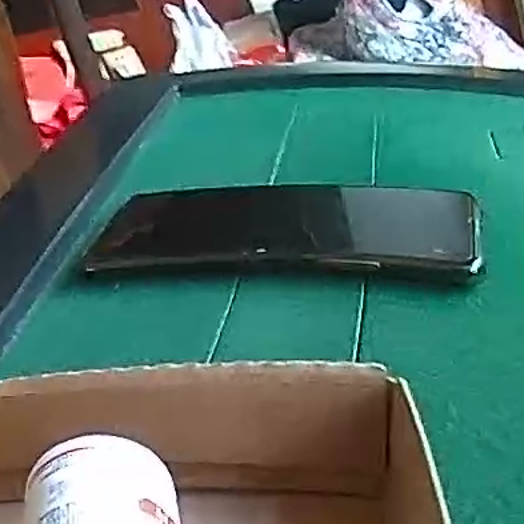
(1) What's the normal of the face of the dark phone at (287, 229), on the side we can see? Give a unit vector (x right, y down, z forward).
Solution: x=-0.19, y=-0.86, z=-0.47
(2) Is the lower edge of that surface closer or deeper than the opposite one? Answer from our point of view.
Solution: closer
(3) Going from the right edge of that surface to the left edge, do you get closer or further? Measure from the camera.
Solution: further
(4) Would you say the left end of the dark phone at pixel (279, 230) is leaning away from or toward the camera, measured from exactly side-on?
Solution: away from the camera
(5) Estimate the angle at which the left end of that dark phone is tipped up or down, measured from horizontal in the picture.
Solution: 1 degree down
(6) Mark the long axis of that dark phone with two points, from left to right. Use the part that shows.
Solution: (74, 244) and (484, 240)
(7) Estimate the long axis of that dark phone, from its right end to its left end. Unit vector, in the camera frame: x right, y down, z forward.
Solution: x=-0.97, y=0.08, z=0.24
